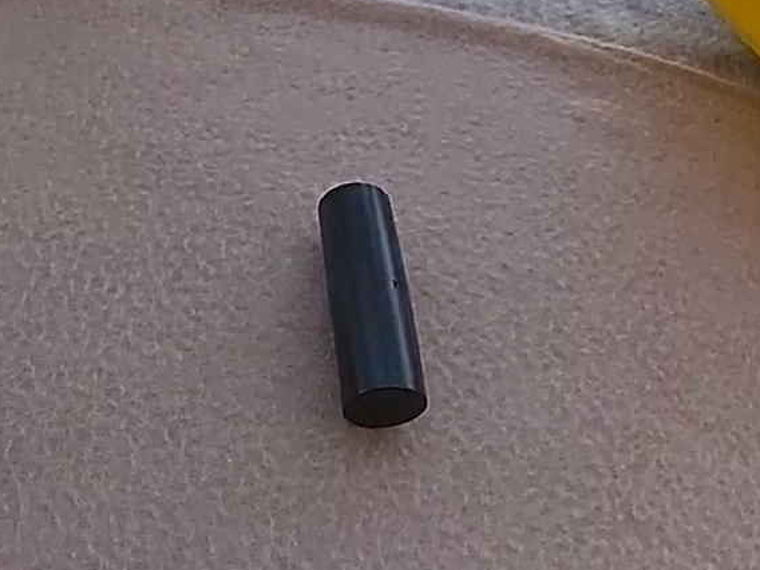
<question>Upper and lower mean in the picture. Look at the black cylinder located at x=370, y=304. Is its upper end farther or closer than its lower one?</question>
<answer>farther</answer>
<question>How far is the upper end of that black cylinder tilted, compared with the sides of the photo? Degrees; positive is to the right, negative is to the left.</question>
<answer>-8</answer>
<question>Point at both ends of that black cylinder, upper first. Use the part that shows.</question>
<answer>x=351, y=182 and x=385, y=427</answer>
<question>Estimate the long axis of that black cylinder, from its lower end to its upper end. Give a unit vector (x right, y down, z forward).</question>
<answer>x=-0.12, y=-0.82, z=0.56</answer>
